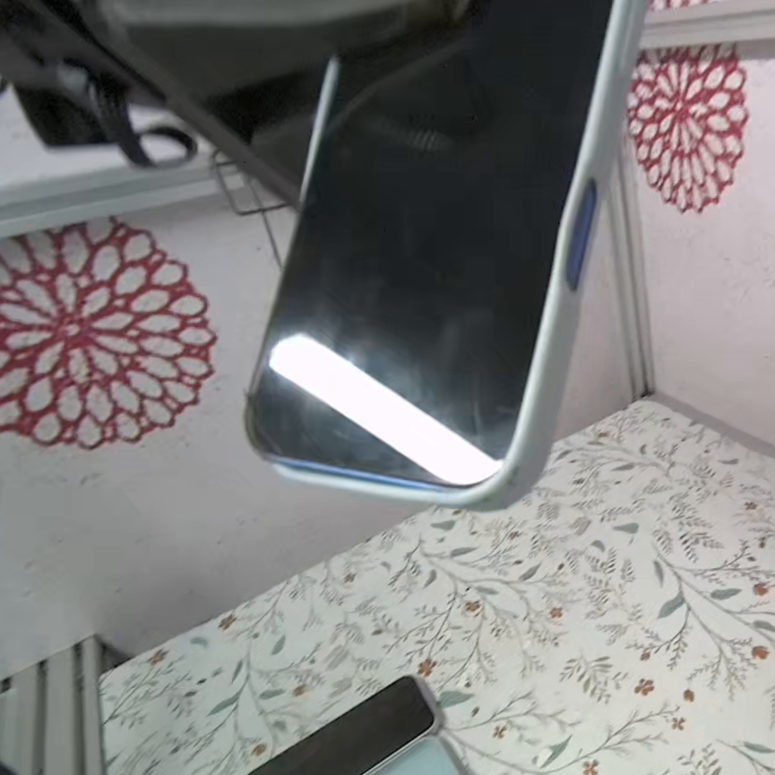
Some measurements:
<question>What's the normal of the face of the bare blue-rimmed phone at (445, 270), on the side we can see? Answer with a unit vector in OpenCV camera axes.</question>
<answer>[-0.66, -0.34, -0.67]</answer>
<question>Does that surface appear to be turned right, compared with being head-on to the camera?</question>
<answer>no</answer>
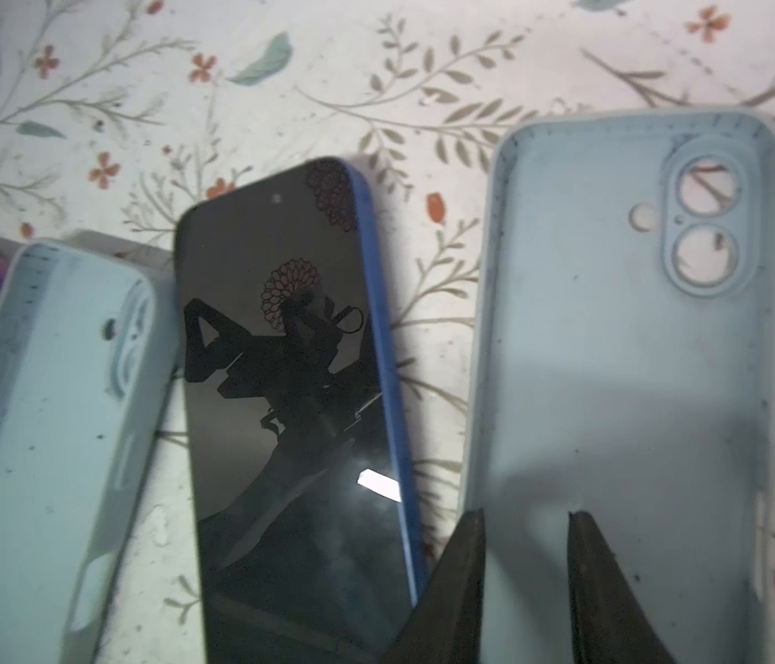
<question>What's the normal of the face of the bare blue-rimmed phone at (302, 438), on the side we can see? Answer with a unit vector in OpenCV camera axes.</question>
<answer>[-0.52, -0.04, -0.85]</answer>
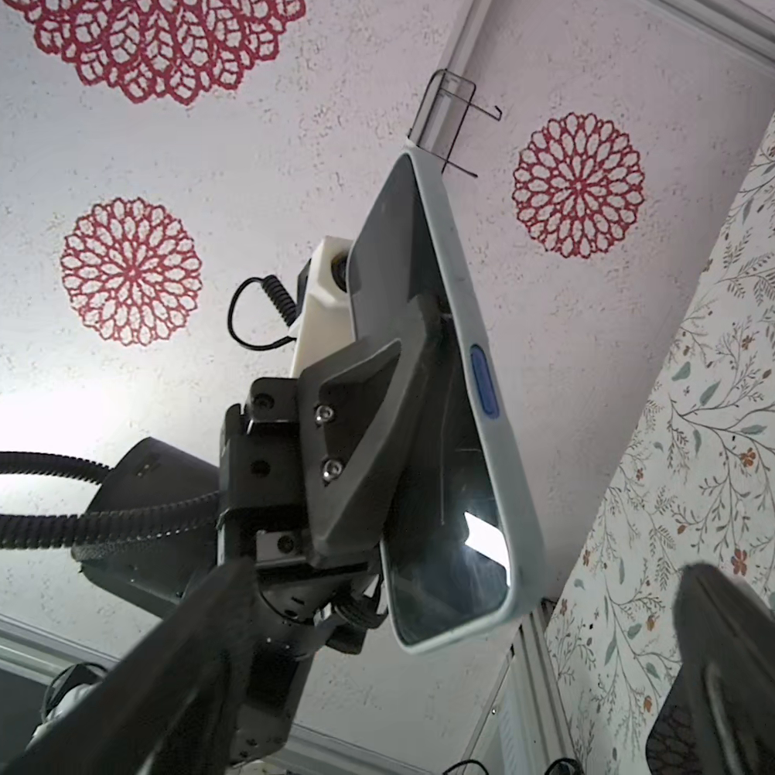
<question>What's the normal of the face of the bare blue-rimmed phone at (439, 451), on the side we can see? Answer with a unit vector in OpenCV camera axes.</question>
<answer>[-0.89, -0.07, -0.44]</answer>
